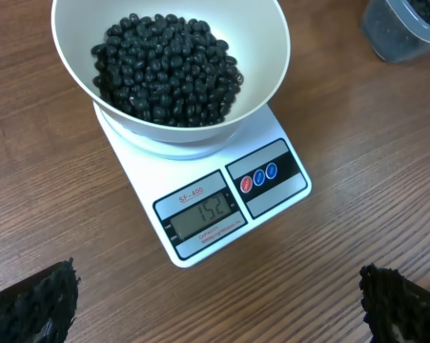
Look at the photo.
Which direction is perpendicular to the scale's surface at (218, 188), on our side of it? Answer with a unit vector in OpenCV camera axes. (0.22, -0.20, -0.95)
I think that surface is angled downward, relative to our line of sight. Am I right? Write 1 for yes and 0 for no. 0
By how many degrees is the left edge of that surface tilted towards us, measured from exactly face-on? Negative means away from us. 14
